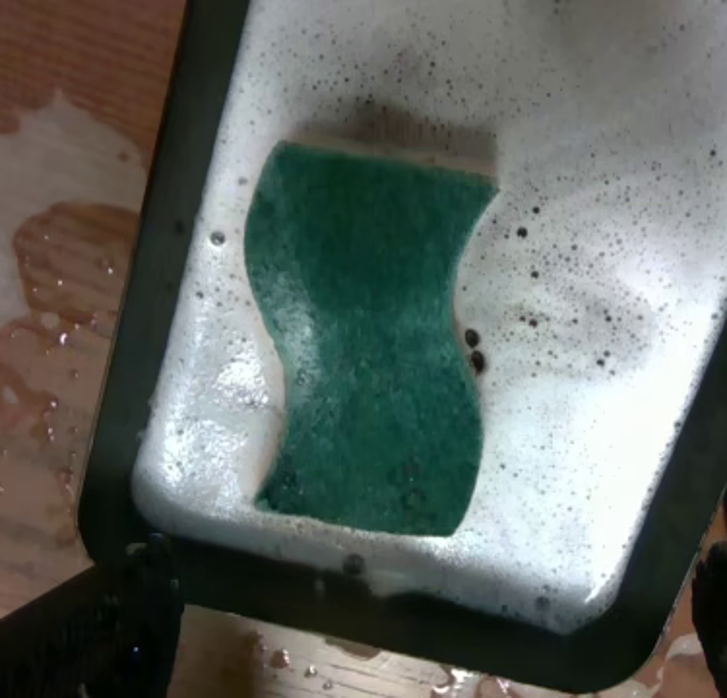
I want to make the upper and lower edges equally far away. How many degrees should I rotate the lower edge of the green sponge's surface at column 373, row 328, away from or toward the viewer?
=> Turn it 9° toward the viewer.
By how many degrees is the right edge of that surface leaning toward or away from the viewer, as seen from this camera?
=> 0°.
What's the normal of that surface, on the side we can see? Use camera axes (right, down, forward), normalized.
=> x=-0.01, y=0.19, z=-0.98
